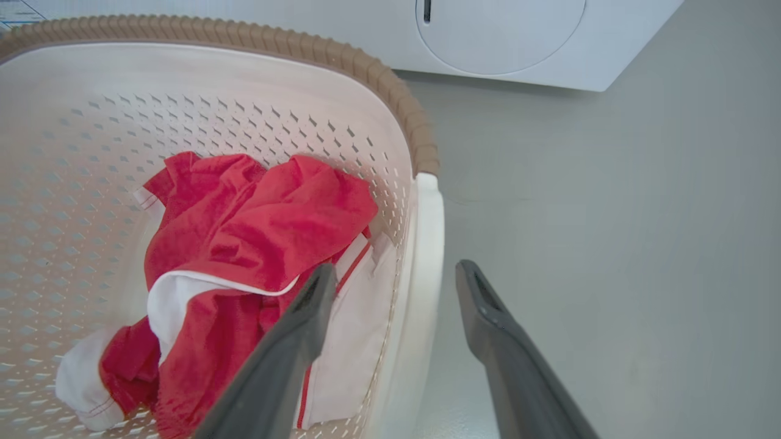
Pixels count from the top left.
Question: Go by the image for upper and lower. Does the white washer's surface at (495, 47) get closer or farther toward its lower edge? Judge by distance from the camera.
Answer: Farther.

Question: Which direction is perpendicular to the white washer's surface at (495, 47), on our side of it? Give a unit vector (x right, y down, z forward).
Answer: [-0.18, 0.97, -0.17]

